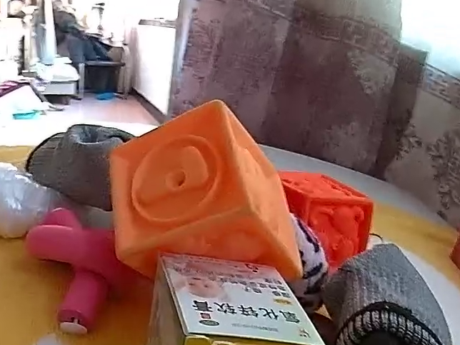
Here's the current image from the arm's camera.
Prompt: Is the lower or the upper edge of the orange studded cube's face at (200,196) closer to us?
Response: lower

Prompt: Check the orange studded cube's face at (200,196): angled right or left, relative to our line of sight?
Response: left

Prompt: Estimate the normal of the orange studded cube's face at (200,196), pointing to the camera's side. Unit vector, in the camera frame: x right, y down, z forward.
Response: [-0.42, -0.51, -0.75]

